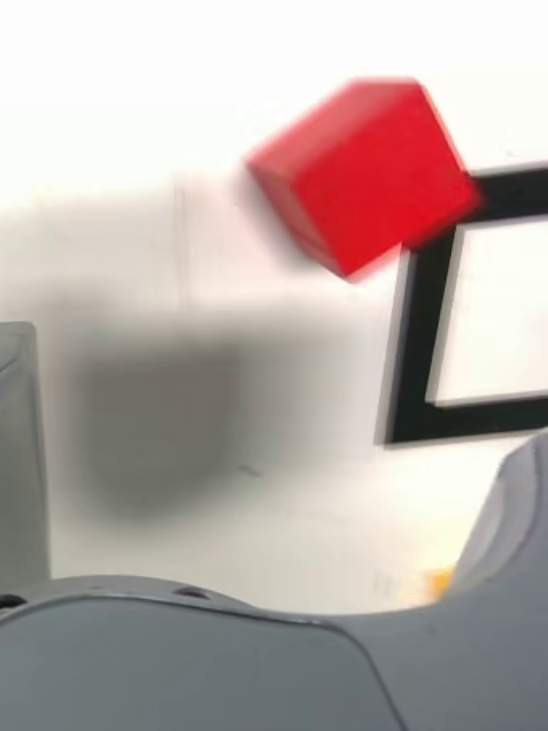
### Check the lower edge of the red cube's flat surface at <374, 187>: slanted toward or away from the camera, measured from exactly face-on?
Away

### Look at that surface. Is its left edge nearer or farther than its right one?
Nearer

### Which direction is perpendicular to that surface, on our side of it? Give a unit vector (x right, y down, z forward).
[0.30, 0.37, -0.88]

